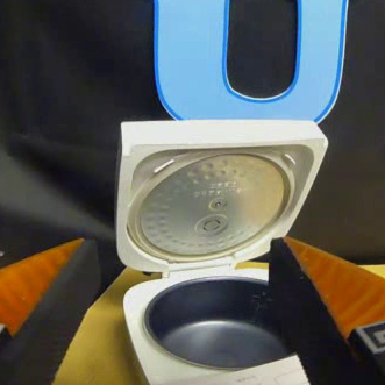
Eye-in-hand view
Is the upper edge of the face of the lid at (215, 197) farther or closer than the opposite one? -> Closer
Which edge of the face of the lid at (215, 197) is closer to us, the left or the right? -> Left
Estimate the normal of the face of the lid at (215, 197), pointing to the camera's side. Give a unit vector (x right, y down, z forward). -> x=0.27, y=0.69, z=-0.67
